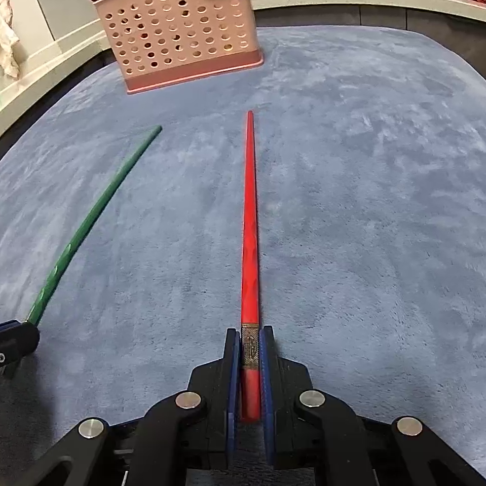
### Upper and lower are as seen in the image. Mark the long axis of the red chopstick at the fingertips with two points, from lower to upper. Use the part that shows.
(250,421) and (250,110)

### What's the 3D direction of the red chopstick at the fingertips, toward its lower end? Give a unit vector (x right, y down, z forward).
(-0.01, 0.74, -0.68)

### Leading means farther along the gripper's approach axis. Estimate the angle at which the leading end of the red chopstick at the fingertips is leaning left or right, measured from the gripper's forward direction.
0 degrees

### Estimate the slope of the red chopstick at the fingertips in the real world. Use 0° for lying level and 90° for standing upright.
4 degrees

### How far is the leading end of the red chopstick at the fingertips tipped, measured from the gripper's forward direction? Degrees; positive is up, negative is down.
36

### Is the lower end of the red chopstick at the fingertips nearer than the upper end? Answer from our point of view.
yes

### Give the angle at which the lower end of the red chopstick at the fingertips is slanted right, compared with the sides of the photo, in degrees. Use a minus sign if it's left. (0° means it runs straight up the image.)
0

